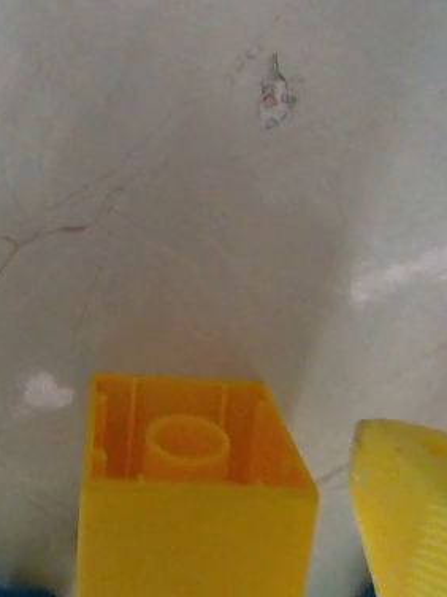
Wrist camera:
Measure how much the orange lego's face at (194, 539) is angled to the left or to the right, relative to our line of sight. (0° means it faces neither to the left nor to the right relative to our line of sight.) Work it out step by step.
Normal (right, down, forward): [0.11, 0.34, -0.94]
Result: 4° right

